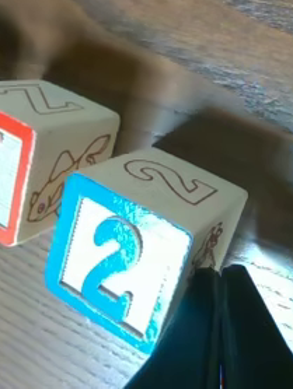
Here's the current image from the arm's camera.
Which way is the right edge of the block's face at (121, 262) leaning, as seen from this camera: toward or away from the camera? Toward.
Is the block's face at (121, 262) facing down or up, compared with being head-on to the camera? Down.
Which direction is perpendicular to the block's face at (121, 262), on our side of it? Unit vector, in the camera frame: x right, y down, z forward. x=-0.52, y=0.21, z=-0.83
